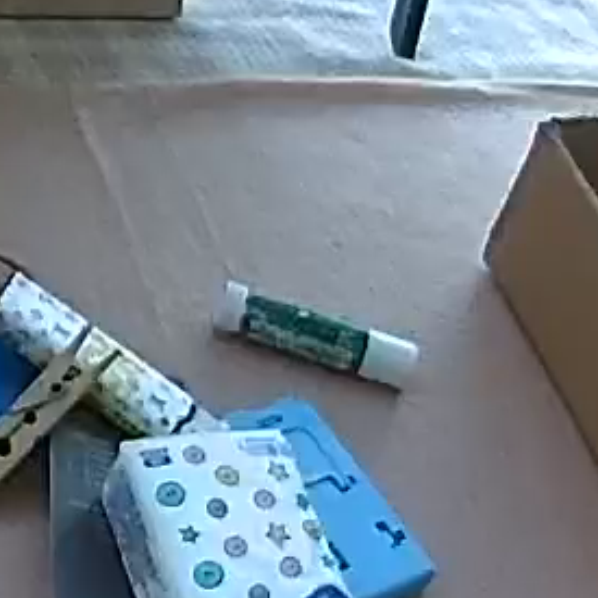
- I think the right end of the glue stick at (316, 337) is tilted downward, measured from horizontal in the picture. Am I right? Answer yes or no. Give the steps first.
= Ends: right (415, 370); left (216, 306)
Result: Yes.
